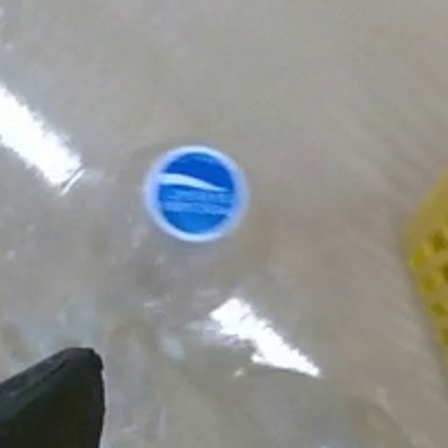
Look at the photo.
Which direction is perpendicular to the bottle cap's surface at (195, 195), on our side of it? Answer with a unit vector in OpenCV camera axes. x=0.15, y=-0.12, z=-0.98
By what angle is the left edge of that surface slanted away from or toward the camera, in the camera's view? toward the camera by 7°
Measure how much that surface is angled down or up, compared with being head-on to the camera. up by 9°
